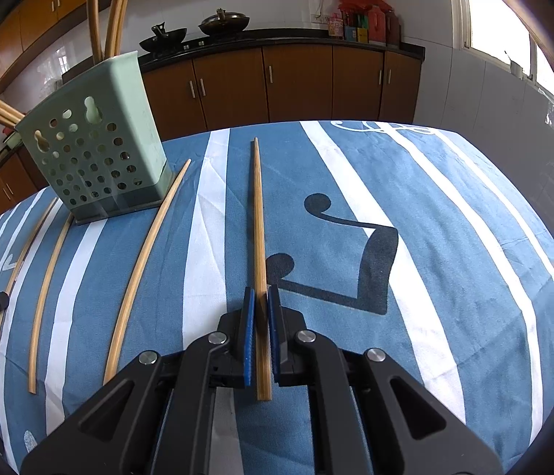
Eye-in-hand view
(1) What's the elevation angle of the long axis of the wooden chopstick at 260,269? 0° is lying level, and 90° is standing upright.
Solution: 0°
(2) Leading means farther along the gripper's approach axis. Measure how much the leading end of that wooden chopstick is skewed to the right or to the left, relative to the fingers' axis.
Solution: 2° left
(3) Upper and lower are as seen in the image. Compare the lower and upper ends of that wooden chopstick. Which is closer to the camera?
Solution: lower
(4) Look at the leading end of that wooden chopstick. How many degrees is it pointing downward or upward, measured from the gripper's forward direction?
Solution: 35° up
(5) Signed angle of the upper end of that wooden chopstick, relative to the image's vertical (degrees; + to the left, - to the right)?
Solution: 2
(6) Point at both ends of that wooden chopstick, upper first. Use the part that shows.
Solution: 256,137 and 264,400
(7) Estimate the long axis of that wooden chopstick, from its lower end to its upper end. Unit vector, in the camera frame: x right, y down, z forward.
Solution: x=-0.07, y=-0.76, z=0.65
